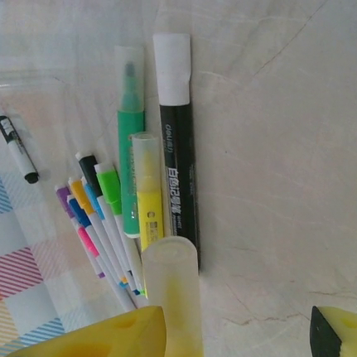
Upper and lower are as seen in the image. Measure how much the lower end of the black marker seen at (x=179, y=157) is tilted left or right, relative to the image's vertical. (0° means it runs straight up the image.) 5 degrees right
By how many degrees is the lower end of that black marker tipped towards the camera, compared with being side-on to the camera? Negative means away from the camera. -17
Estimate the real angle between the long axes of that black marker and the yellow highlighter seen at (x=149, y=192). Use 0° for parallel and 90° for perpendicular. 7 degrees
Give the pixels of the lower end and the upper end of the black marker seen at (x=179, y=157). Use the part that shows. (x=189, y=268) and (x=168, y=34)
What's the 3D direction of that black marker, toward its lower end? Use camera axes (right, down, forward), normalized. x=0.08, y=0.94, z=0.32
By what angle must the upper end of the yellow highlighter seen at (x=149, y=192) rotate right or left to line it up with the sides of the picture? turn it 3 degrees right
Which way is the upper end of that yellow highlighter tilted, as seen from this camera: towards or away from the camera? towards the camera
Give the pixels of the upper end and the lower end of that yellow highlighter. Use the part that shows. (x=146, y=133) and (x=153, y=250)
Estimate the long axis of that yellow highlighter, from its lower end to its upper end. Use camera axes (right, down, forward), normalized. x=0.00, y=-0.91, z=-0.42
